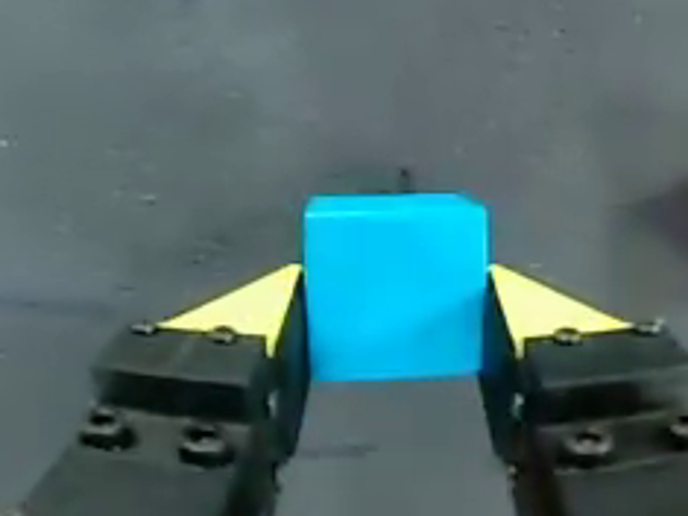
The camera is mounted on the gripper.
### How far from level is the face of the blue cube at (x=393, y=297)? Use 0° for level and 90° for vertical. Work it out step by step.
Normal (right, down, forward): (0.01, 0.21, -0.98)
Up: (0.00, 0.15, -0.99)
Result: 3 degrees

